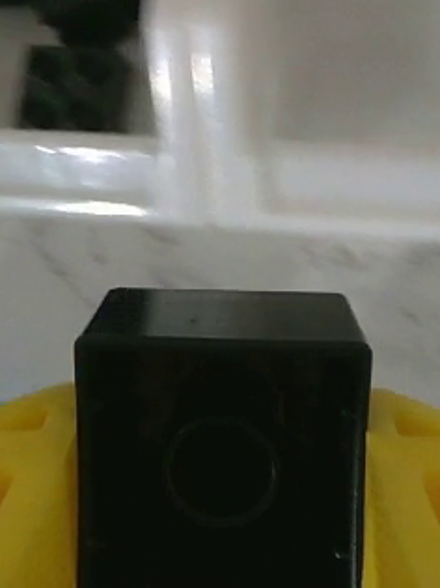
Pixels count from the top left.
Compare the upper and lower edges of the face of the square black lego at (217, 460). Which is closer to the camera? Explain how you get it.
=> Normal (right, down, forward): (-0.02, 0.26, -0.97)
Result: Upper.
